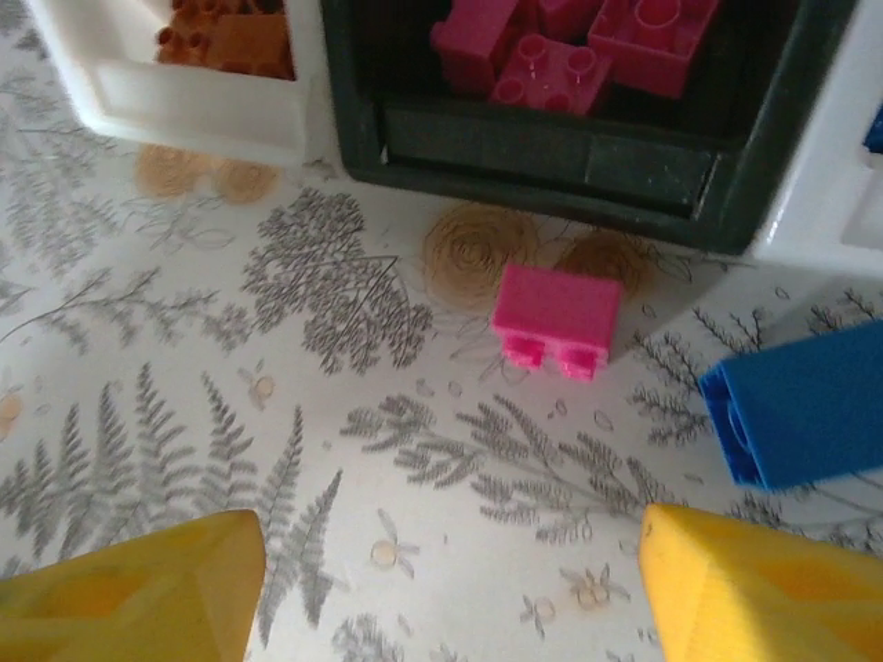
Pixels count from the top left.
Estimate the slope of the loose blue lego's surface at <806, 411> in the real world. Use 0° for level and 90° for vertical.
0 degrees

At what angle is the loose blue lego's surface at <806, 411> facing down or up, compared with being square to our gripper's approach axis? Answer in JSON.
{"direction": "up", "degrees": 38}

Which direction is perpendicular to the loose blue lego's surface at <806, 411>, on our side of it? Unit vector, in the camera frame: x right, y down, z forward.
x=-0.27, y=-0.21, z=-0.94

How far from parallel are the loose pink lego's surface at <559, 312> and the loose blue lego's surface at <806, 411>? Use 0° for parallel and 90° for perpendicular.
1 degree

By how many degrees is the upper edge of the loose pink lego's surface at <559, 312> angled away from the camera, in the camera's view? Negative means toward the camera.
15

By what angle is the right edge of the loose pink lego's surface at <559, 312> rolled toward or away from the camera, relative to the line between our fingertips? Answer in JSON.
{"direction": "toward", "degrees": 16}

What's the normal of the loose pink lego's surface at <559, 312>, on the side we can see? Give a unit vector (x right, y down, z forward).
x=-0.28, y=-0.23, z=-0.93

